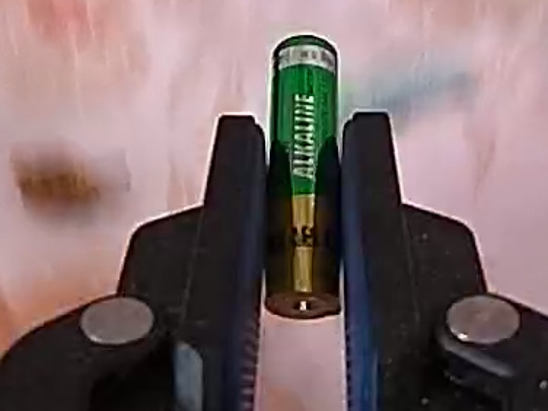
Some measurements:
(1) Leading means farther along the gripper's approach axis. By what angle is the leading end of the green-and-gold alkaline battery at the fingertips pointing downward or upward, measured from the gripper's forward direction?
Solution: 35 deg up.
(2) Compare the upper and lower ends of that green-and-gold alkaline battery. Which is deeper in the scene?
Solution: Upper.
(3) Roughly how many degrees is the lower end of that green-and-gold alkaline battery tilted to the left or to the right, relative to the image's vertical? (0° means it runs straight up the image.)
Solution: 2 deg left.
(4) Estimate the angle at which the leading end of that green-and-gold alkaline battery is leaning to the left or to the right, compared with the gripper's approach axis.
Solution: 3 deg right.
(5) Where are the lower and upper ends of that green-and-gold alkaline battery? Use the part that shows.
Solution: (297, 318) and (309, 34)
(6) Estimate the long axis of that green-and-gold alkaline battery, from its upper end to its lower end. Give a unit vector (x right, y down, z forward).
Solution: [-0.05, 0.92, -0.38]
